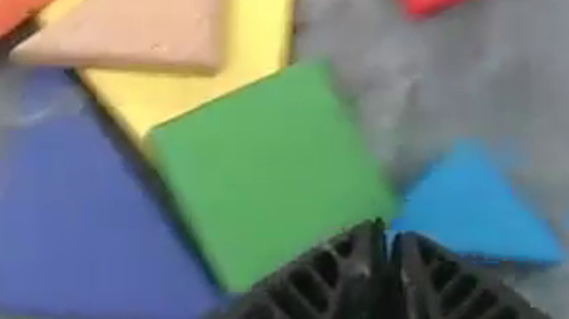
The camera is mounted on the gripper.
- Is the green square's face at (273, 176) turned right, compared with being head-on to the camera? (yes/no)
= yes
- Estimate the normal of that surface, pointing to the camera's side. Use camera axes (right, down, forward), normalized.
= (0.19, -0.15, -0.97)
